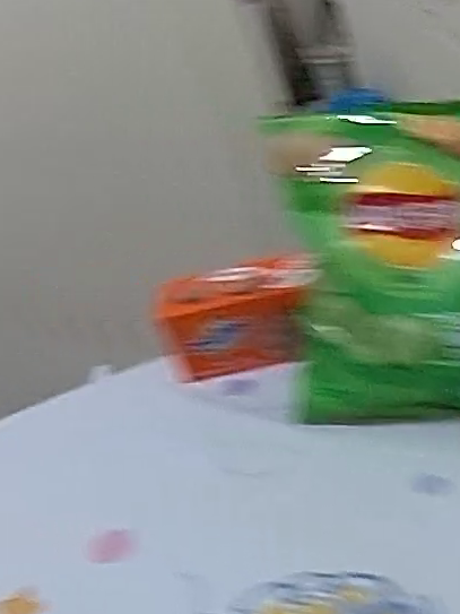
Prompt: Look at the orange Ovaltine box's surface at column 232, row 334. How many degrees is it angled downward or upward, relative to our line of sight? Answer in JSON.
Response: {"direction": "down", "degrees": 32}

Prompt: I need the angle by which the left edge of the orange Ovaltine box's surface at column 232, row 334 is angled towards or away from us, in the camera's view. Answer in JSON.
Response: {"direction": "away", "degrees": 2}

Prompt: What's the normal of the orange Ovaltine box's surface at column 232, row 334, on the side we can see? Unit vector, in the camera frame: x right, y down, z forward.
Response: (-0.03, 0.50, -0.87)

